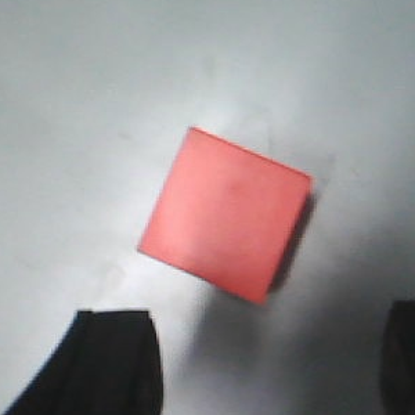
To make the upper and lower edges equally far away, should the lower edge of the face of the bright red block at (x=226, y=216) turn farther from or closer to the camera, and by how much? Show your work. Normal (right, down, forward): x=-0.09, y=-0.09, z=-0.99
Result: turn it farther from the camera by 4 degrees
